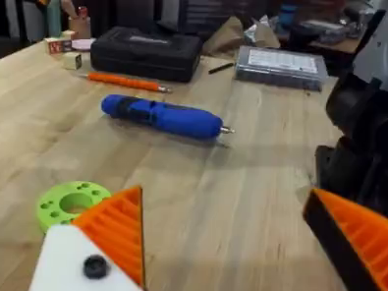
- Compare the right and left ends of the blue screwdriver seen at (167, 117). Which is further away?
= The left end
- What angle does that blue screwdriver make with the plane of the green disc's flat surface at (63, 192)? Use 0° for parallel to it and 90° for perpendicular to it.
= 0 degrees
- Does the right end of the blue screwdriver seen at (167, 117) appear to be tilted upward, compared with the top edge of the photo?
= No
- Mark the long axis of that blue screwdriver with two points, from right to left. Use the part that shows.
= (234, 133) and (102, 101)
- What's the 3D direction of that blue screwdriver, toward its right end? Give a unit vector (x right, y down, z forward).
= [0.94, 0.25, -0.22]
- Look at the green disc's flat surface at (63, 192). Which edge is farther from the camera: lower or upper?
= The upper edge
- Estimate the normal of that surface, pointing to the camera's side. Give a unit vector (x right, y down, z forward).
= [0.11, -0.86, -0.50]
